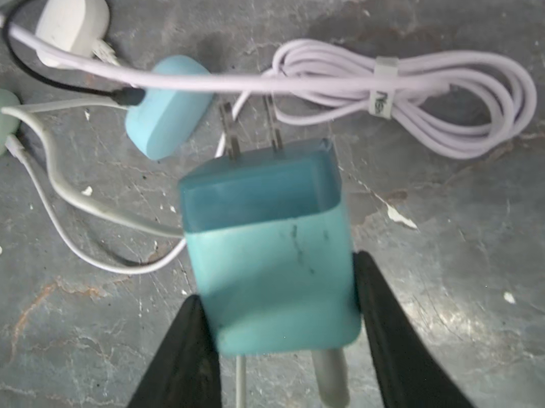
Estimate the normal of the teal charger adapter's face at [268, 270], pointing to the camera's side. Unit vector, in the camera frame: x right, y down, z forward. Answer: x=-0.08, y=0.30, z=-0.95
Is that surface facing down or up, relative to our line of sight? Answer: down
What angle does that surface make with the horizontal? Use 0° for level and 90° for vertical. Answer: 20 deg
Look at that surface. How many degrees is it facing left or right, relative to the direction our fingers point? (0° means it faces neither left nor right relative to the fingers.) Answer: left by 2 deg
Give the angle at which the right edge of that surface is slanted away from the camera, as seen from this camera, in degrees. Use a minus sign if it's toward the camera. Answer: -6
